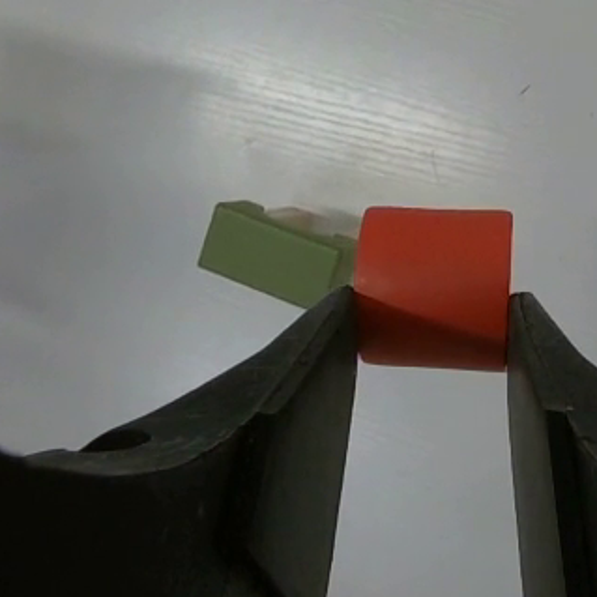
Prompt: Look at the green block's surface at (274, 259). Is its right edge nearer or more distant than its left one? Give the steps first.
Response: Normal (right, down, forward): (-0.36, 0.13, -0.93)
Result: nearer

